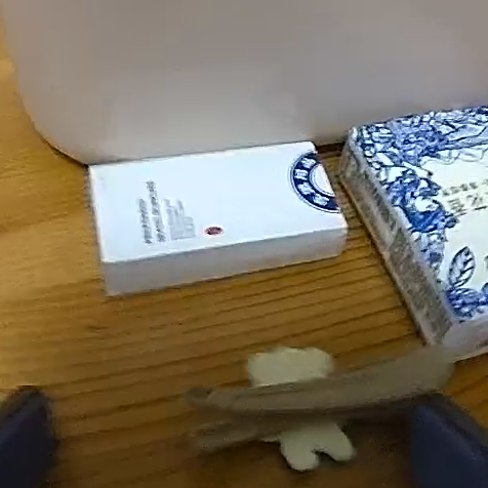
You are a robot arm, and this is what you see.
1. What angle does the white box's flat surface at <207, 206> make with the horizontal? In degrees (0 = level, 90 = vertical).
3°
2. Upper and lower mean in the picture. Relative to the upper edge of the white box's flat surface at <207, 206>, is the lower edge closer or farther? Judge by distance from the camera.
Closer
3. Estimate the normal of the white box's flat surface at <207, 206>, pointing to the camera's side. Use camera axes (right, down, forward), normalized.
x=0.06, y=-0.58, z=-0.81
